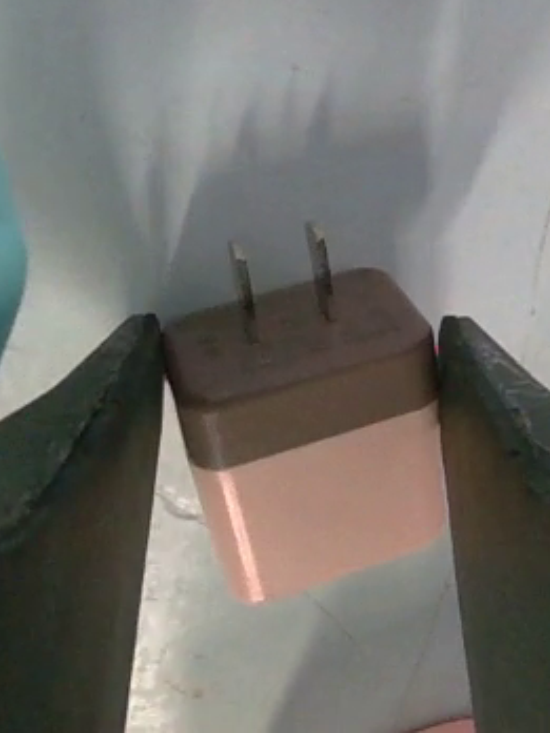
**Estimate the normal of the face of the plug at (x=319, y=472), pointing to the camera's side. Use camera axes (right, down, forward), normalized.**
[0.21, 0.52, -0.83]

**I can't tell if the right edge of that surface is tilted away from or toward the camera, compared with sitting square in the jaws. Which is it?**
Away from the camera.

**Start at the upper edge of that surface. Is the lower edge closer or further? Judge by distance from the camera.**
Further.

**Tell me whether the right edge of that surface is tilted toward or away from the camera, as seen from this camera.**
Away from the camera.

